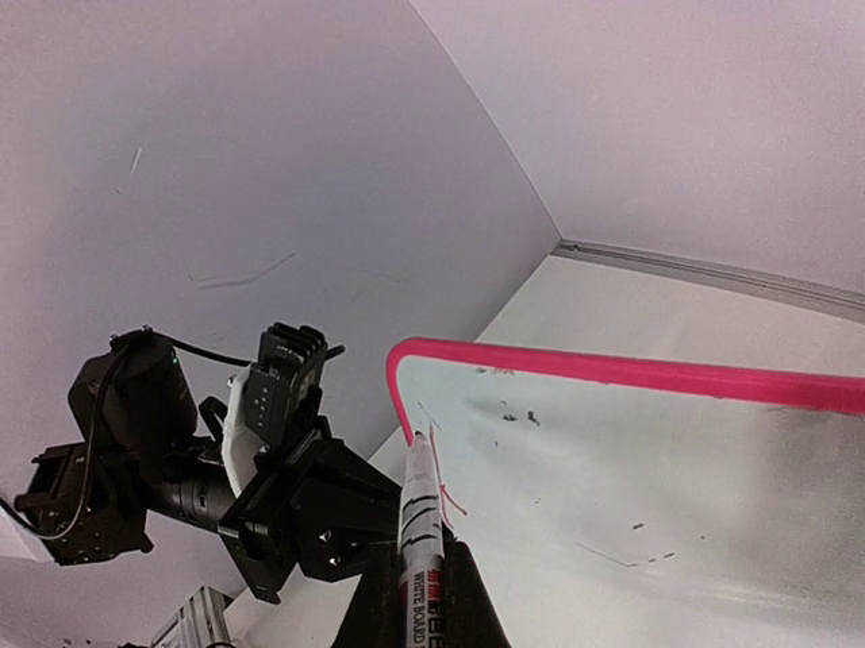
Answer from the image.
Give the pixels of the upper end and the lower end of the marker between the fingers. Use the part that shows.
<420, 432> and <423, 647>
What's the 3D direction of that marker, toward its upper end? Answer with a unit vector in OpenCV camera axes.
(-0.03, -0.21, 0.98)
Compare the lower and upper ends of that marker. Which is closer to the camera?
Lower
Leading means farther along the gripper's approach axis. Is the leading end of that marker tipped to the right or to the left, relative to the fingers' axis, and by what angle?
1° left
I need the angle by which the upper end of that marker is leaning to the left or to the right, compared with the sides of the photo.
1° left
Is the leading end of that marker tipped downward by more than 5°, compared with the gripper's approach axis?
Yes
